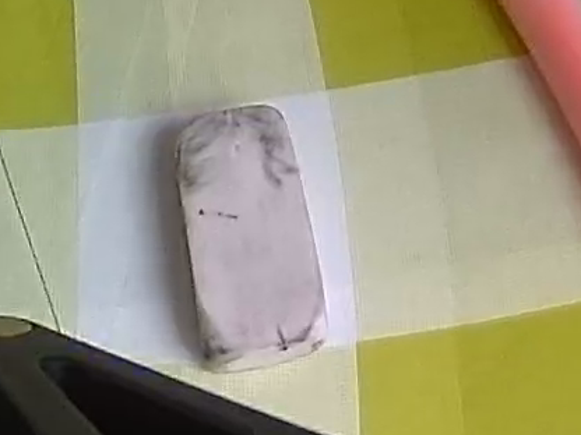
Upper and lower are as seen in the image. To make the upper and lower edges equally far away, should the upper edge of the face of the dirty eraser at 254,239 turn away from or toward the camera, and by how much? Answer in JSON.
{"turn": "toward", "degrees": 24}
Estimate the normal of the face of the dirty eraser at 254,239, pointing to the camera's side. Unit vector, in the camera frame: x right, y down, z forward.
[0.02, -0.43, -0.90]
